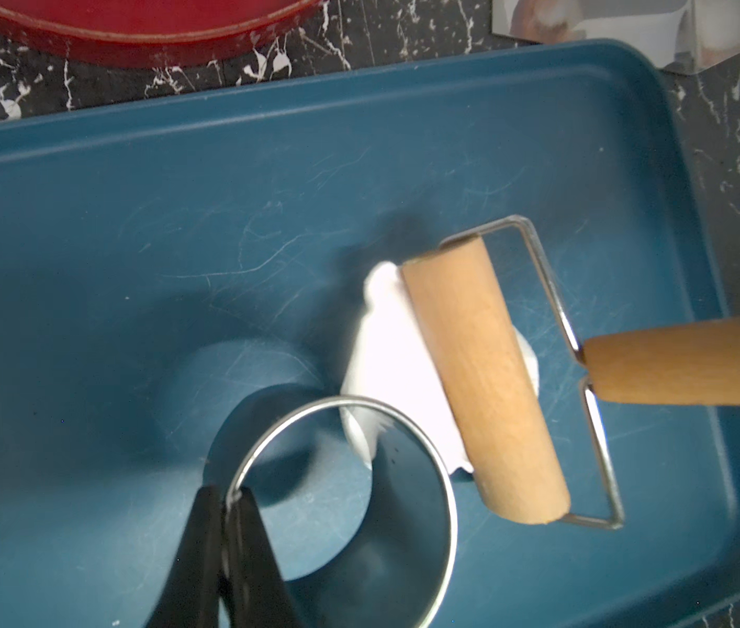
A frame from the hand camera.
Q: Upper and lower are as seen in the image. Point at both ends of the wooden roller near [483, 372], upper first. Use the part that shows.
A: [442, 248] and [533, 523]
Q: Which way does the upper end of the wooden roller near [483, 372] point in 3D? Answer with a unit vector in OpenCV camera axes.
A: (-0.31, -0.94, -0.16)
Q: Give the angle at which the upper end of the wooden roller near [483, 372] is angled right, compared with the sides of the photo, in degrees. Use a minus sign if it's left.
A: -18
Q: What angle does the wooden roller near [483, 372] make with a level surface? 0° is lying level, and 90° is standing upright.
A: 2°
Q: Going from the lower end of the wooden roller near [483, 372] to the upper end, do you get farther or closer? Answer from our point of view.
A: closer
